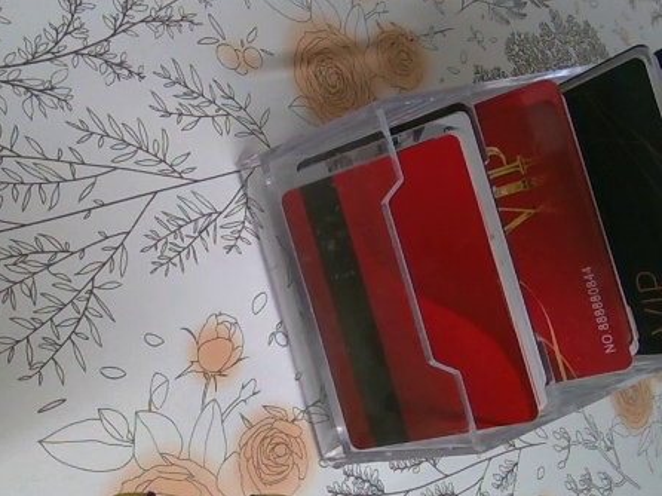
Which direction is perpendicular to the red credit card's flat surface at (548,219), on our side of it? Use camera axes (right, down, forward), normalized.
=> (-0.03, 0.08, -1.00)
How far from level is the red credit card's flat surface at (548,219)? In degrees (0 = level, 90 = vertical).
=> 48 degrees
